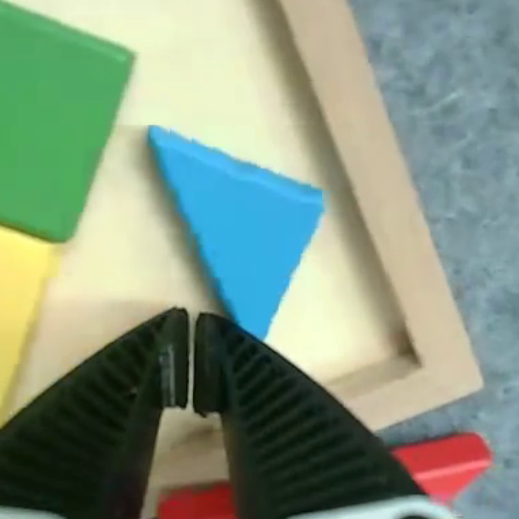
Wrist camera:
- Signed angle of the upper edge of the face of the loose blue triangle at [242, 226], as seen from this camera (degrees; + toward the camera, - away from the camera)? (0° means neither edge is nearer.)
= 19
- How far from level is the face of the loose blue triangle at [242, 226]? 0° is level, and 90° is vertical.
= 5 deg
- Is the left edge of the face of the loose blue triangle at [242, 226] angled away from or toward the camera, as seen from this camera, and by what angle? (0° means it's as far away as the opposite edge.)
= Toward by 1 deg
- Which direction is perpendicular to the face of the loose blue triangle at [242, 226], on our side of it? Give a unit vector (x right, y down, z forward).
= [0.04, 0.38, -0.92]
